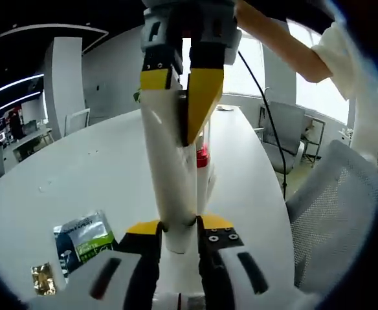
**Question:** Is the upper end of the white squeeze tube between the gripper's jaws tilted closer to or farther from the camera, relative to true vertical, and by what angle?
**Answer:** farther by 4°

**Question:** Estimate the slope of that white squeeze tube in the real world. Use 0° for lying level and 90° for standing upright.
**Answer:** 84°

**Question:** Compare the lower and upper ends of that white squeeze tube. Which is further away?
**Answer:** lower

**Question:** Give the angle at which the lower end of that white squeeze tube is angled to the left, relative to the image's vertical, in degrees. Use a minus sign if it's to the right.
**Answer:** -10

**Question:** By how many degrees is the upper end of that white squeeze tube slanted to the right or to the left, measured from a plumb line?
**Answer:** left by 5°

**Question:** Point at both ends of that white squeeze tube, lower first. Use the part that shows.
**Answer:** 185,252 and 157,88

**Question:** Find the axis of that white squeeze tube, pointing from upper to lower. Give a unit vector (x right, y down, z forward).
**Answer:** x=0.09, y=0.91, z=0.41

